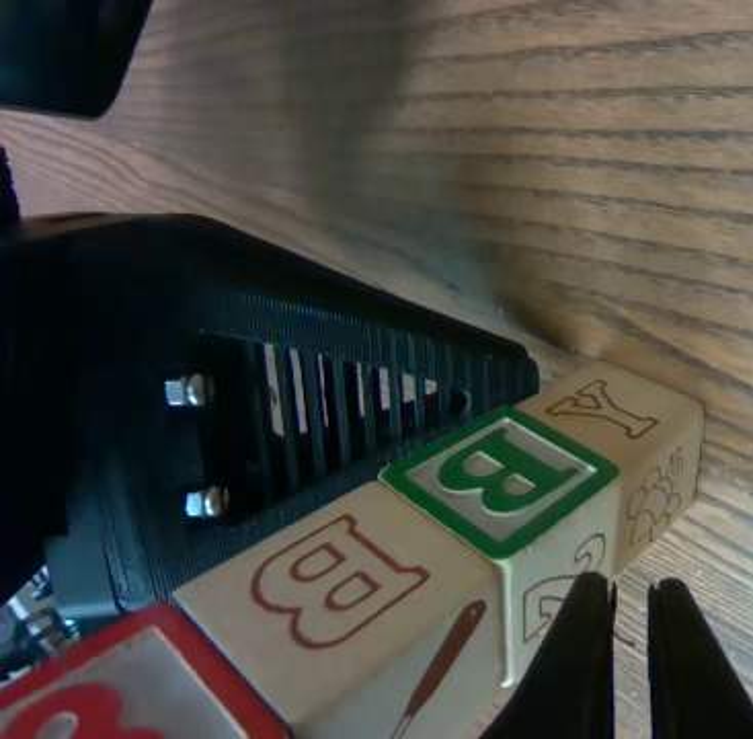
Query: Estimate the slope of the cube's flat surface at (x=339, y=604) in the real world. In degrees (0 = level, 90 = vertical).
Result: 89°
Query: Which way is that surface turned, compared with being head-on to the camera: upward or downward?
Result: upward
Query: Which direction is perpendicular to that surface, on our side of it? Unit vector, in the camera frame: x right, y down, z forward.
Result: [-0.06, -0.84, -0.53]
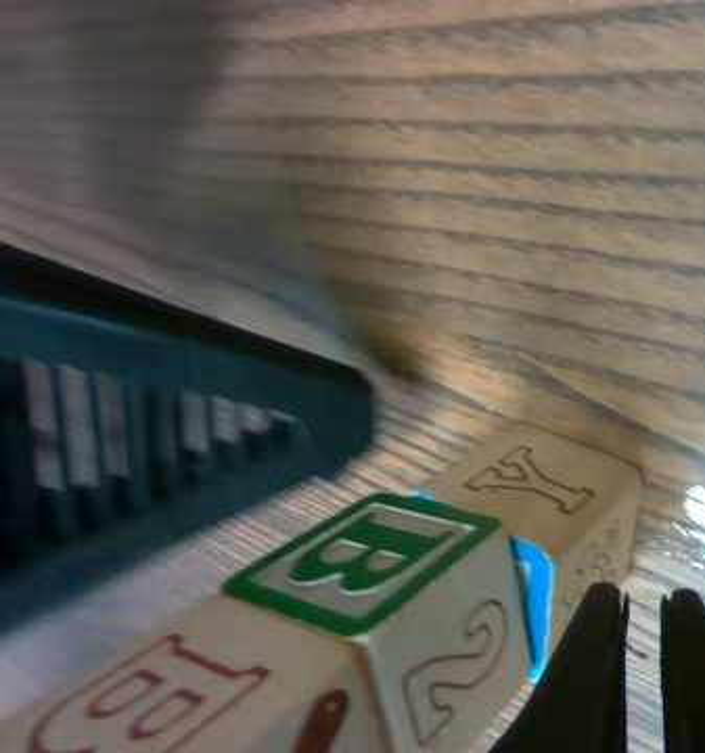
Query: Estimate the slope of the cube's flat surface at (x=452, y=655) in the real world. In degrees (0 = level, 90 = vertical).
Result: 89°
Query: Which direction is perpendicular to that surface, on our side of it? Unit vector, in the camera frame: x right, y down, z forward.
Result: [0.59, -0.02, -0.81]
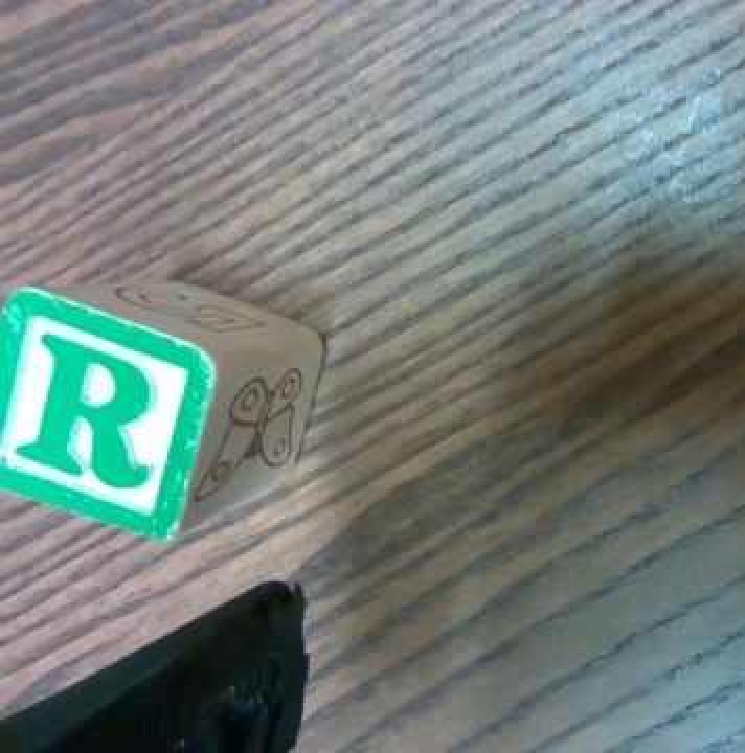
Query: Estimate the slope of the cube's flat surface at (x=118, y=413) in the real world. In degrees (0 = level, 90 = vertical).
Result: 1°
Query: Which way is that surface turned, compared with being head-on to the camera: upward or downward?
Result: downward
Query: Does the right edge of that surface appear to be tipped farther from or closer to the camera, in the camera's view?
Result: closer to the camera
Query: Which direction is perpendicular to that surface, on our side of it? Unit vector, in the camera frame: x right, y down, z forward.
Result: [-0.40, 0.14, -0.91]
